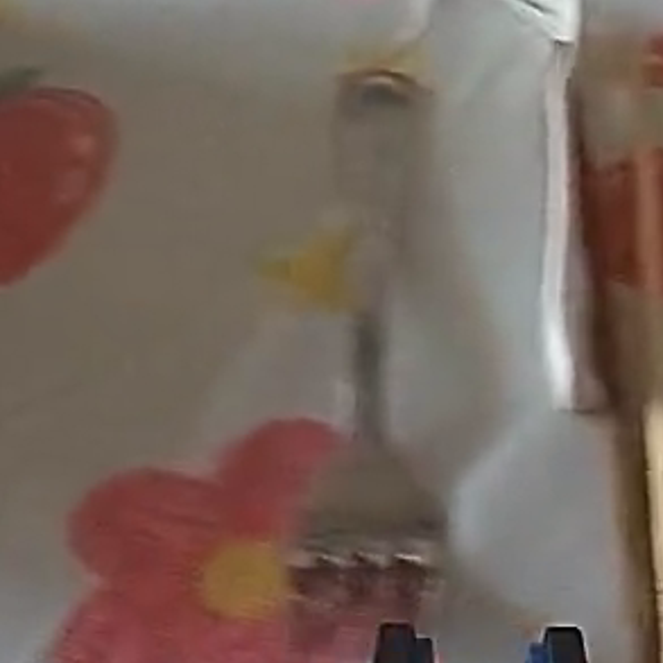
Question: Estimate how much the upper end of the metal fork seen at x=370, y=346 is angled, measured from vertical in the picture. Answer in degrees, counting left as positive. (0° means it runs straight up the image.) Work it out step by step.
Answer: Ends: upper x=379, y=71; lower x=364, y=621
Result: -2

